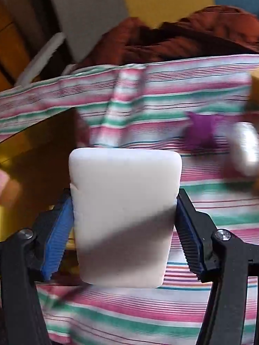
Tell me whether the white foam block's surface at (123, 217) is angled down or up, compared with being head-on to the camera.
Down.

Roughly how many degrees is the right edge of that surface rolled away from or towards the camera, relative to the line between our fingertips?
Towards the camera by 4°.

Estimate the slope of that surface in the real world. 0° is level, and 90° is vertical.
52°.

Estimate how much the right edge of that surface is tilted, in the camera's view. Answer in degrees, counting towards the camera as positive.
4

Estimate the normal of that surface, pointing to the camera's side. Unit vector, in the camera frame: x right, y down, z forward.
(-0.04, 0.33, -0.94)

